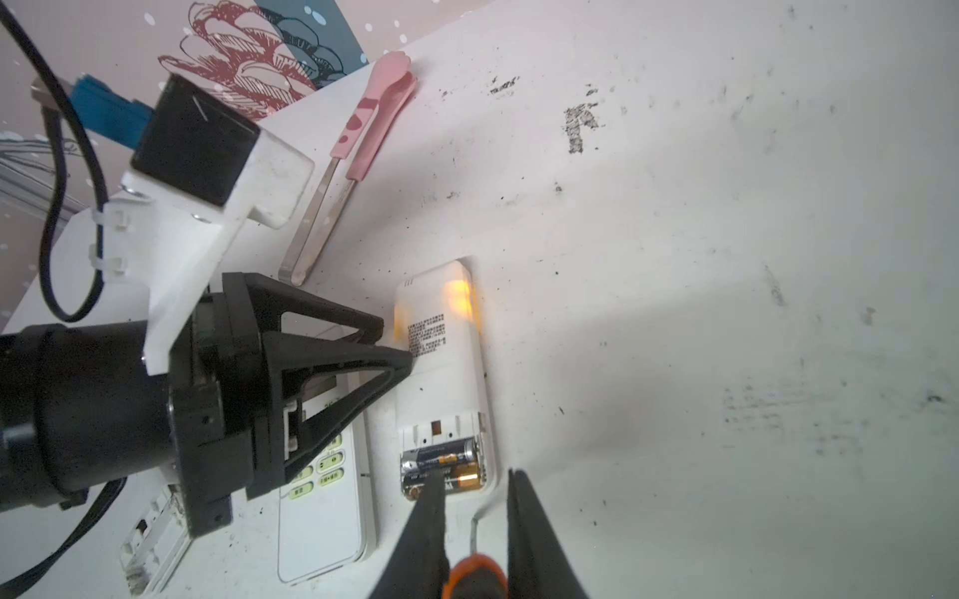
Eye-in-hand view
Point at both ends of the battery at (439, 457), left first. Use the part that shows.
(400, 466) and (476, 448)
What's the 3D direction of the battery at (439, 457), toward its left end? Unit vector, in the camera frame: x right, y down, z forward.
(-0.92, 0.31, 0.26)
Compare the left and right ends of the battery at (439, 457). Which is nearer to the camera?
The right end.
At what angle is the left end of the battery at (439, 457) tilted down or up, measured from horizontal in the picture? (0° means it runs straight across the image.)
Down by 13°.
